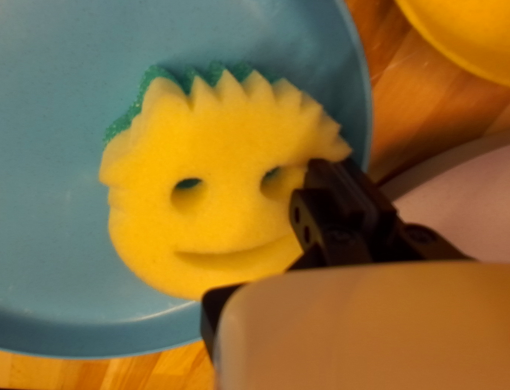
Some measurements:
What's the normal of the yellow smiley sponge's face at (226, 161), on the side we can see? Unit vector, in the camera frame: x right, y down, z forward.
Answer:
(0.32, 0.49, -0.81)
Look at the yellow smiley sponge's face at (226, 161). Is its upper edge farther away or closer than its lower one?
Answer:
closer
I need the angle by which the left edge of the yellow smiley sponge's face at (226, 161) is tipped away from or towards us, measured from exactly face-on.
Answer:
towards us by 17°
